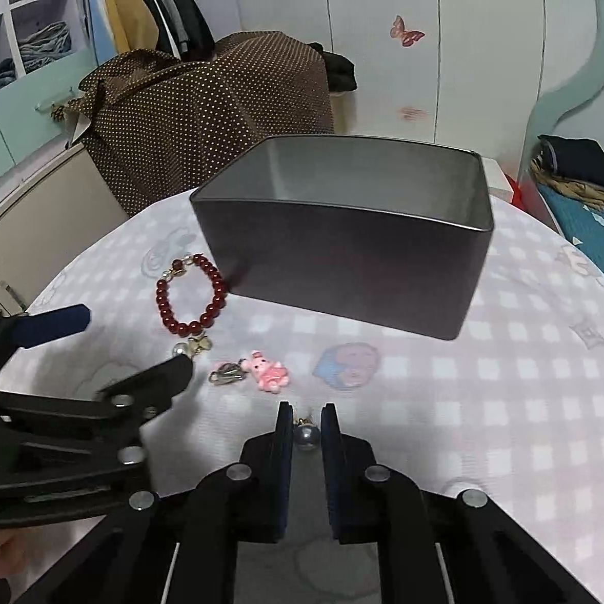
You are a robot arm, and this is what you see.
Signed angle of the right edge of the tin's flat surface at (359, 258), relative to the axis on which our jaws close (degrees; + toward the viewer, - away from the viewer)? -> 21
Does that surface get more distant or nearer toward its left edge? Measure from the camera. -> more distant
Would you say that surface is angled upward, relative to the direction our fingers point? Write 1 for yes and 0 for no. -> 0
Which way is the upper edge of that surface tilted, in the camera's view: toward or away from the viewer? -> toward the viewer
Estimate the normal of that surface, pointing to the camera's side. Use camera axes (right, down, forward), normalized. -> x=-0.37, y=0.71, z=-0.59
